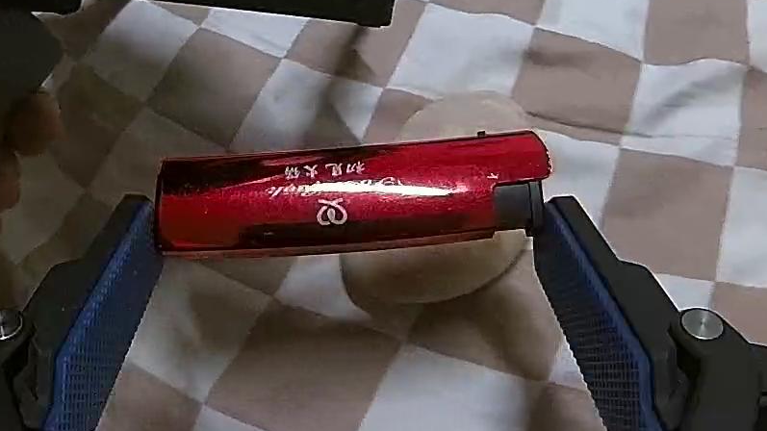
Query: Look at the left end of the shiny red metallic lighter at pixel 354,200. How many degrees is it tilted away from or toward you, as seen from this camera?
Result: 1° toward me
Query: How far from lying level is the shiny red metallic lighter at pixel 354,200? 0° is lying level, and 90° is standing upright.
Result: 6°
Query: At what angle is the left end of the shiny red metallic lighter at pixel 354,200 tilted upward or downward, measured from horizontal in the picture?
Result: 7° downward
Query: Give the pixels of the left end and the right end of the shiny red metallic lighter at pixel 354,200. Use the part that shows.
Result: 156,219 and 550,170
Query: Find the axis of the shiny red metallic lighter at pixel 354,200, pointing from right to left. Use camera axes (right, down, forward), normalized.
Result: (-0.99, 0.13, -0.06)
